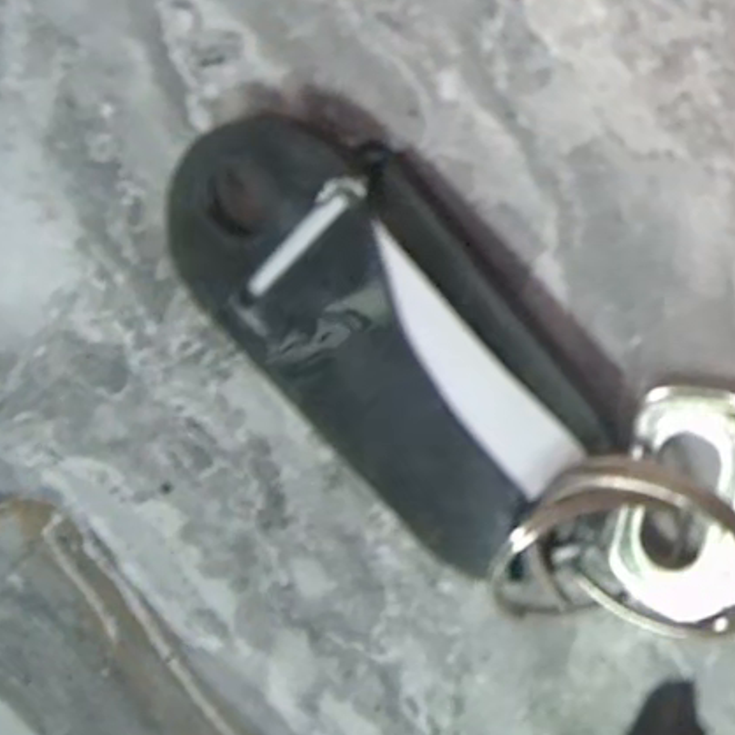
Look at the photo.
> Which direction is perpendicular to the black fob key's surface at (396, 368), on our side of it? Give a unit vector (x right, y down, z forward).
[-0.49, 0.51, -0.71]
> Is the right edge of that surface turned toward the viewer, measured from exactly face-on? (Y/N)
Y
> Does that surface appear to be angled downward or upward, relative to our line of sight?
downward
